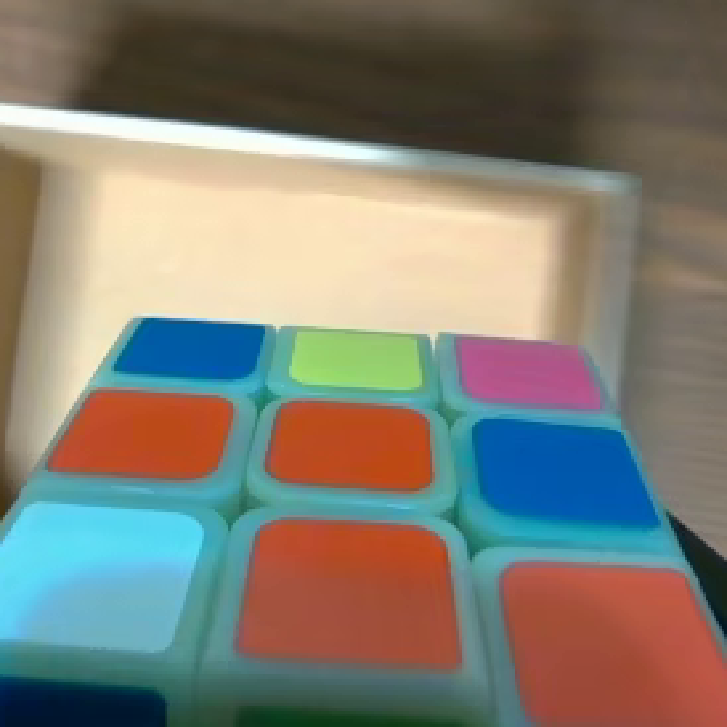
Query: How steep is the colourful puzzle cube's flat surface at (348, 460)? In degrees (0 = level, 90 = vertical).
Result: 66°
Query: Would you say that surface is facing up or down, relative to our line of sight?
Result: up
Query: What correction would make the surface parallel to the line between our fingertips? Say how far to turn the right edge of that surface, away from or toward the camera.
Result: turn it toward the camera by 2°
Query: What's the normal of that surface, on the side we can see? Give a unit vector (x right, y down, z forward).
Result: x=0.05, y=-0.87, z=-0.48
